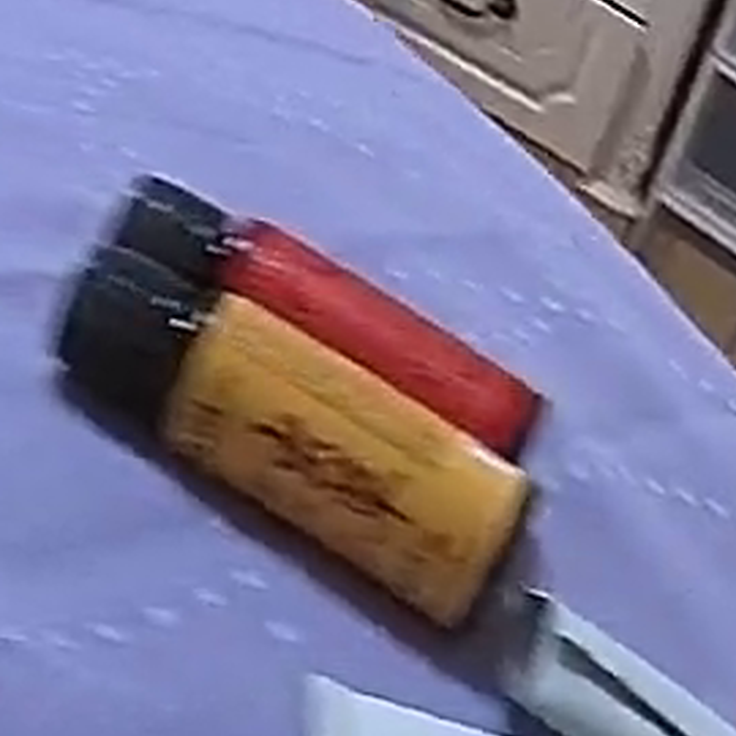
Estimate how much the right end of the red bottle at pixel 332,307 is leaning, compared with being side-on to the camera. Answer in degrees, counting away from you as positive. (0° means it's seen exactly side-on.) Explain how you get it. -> Ends: right 536,427; left 121,199
Axis, left to right (right, down, forward): [0.89, 0.44, -0.09]
Result: -7
